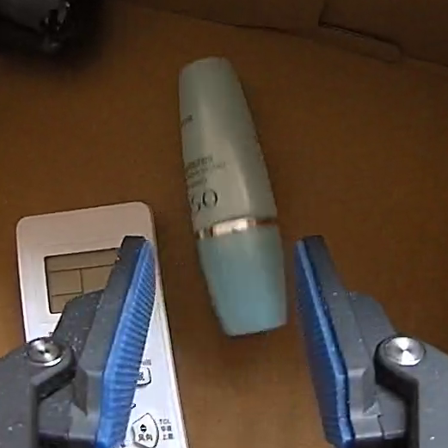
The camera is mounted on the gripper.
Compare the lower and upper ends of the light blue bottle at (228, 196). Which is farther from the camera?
upper
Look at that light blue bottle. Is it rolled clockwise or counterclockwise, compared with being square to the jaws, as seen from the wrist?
counterclockwise
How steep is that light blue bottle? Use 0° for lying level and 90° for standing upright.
3°
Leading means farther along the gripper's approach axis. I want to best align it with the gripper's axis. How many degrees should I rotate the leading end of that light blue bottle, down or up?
turn it down by 57°
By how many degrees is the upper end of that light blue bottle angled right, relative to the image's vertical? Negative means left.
-11
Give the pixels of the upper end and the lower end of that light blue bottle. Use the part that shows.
(203, 59) and (254, 333)
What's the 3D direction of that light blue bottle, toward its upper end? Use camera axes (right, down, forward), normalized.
(-0.18, -0.98, 0.11)
